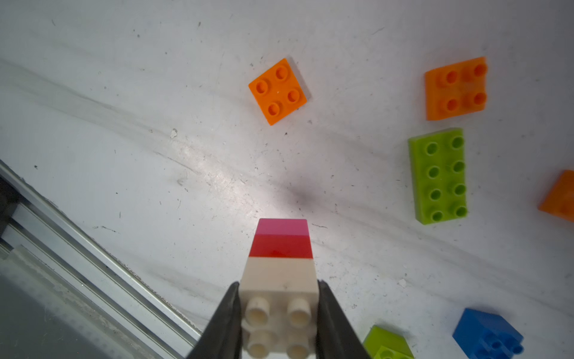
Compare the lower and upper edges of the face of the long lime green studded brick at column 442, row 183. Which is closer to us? Upper.
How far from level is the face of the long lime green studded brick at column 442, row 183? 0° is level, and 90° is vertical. 1 deg.
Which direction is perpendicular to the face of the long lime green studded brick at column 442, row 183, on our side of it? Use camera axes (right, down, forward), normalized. x=-0.05, y=0.22, z=-0.98
